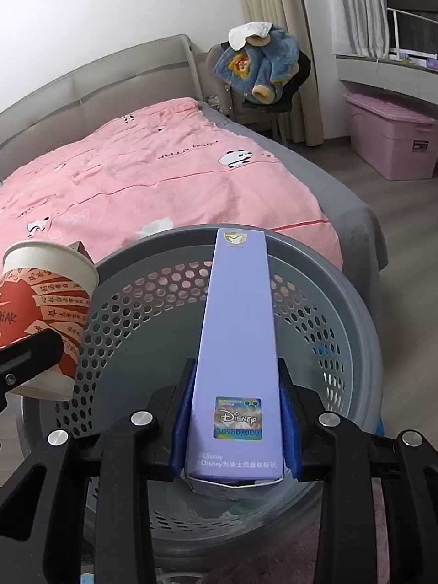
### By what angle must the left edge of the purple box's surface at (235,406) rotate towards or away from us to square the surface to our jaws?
0°

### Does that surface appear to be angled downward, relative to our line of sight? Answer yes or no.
no

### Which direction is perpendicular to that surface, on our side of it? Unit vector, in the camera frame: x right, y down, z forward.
[-0.03, -0.75, -0.66]

